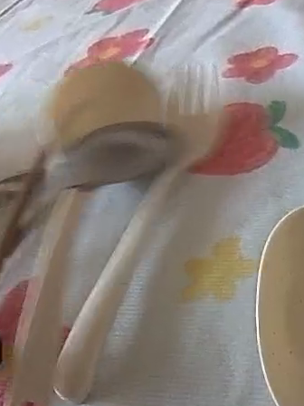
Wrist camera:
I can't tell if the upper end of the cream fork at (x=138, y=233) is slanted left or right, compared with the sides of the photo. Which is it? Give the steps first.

Ends: upper (x=228, y=76); lower (x=61, y=398)
Result: Right

